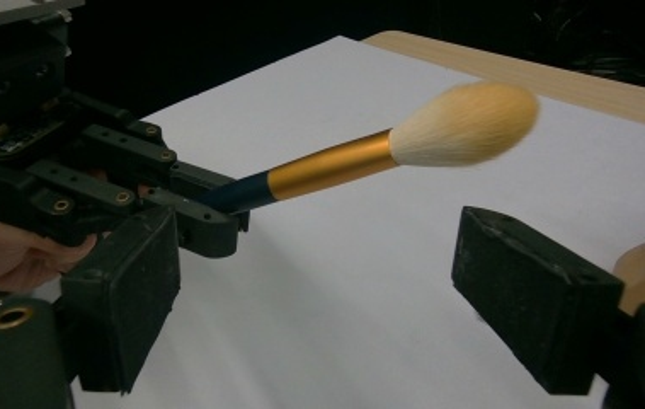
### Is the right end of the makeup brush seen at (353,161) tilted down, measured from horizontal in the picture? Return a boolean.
false

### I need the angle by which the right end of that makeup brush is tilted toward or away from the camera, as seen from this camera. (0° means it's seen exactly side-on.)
30° toward

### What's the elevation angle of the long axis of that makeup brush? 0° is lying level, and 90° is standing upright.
23°

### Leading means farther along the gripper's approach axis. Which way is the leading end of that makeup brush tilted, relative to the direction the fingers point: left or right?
left

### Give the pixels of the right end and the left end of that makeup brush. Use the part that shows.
(538,105) and (199,208)

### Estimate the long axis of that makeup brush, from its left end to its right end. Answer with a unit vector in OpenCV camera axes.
(0.84, -0.20, -0.51)

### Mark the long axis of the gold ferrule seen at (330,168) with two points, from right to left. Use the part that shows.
(394,147) and (269,187)

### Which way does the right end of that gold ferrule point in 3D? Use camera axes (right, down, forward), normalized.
(0.87, -0.23, -0.44)

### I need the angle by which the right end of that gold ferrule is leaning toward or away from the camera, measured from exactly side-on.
24° toward

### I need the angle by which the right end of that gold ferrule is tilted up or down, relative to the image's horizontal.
18° up

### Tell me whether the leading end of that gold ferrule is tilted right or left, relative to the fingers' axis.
left

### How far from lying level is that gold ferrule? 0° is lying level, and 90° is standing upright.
21°

